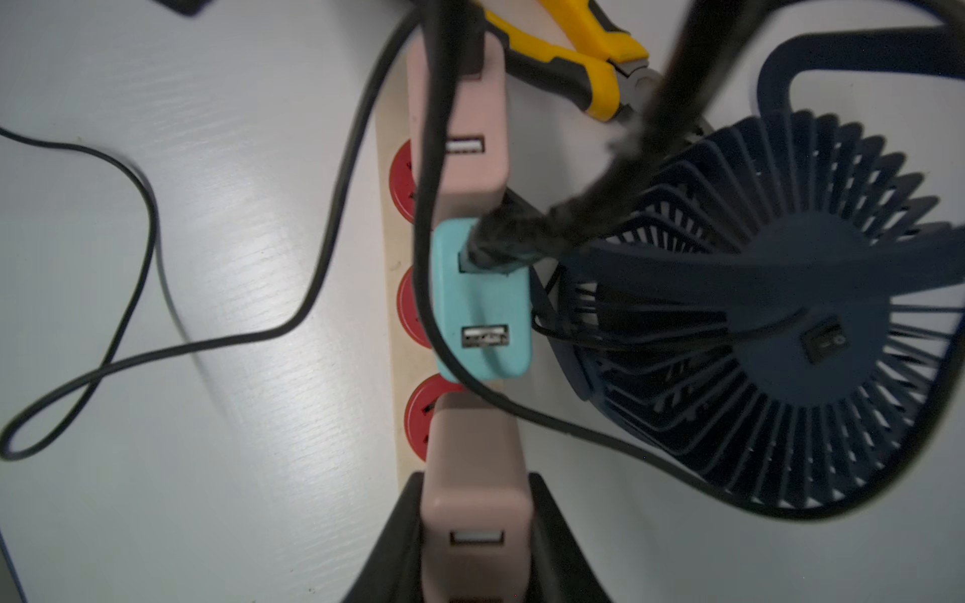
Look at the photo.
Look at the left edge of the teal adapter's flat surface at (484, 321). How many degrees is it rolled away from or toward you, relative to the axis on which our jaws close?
Toward by 5 degrees.

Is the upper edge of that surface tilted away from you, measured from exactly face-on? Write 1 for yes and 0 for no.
0

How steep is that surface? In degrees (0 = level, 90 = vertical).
5 degrees.

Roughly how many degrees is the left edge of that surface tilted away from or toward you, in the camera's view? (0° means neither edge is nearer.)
Toward by 6 degrees.

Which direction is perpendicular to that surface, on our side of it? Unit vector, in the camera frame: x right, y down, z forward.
x=0.10, y=0.11, z=-0.99

